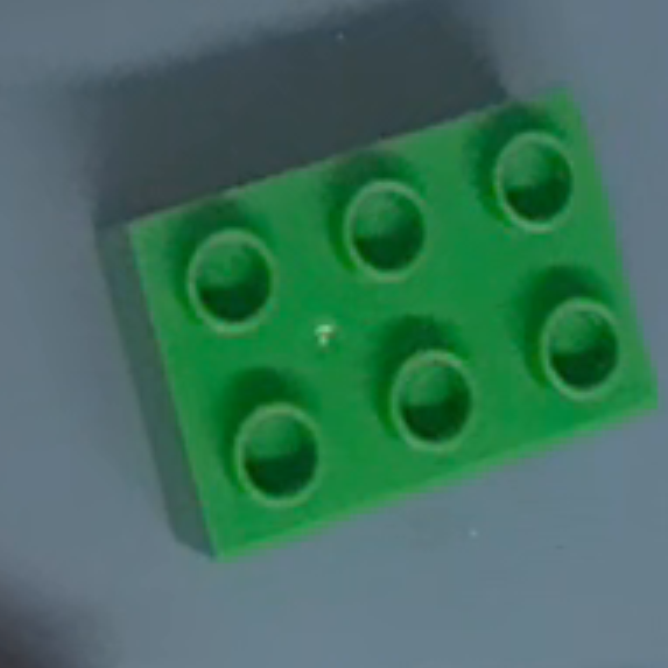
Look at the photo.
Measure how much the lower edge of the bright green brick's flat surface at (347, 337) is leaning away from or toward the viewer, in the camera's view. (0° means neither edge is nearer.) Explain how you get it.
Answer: Normal (right, down, forward): x=0.24, y=0.04, z=-0.97
Result: Away by 2°.
